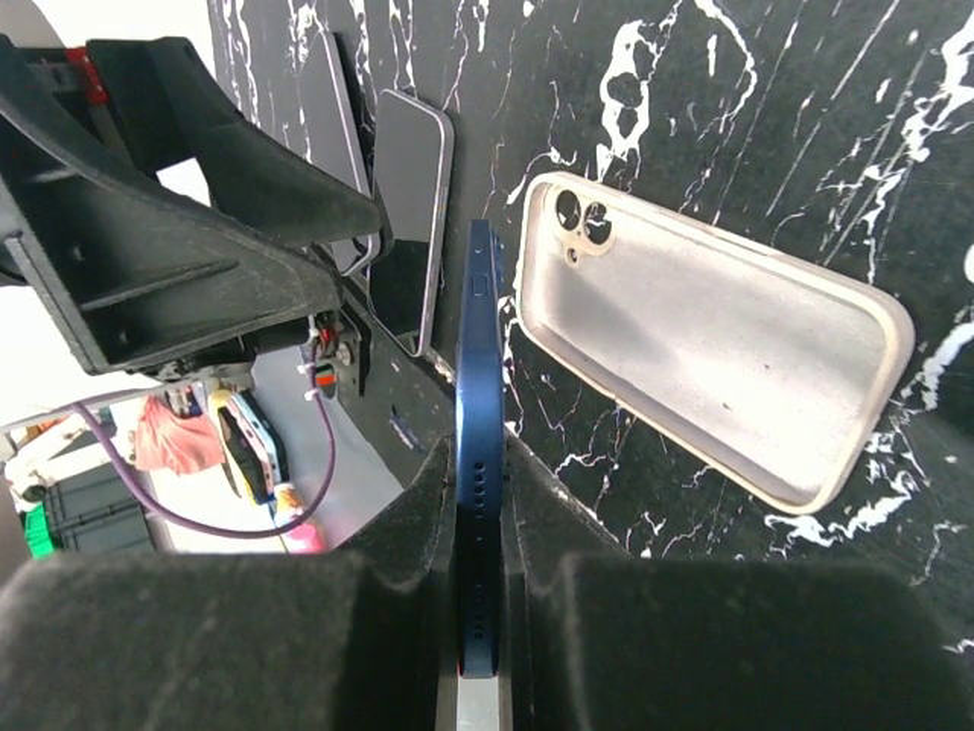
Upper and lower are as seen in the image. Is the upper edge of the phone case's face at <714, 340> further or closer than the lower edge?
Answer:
Closer
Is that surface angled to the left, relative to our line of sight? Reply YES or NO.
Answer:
YES
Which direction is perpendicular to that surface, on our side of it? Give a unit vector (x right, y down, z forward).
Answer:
x=-0.82, y=0.26, z=-0.52
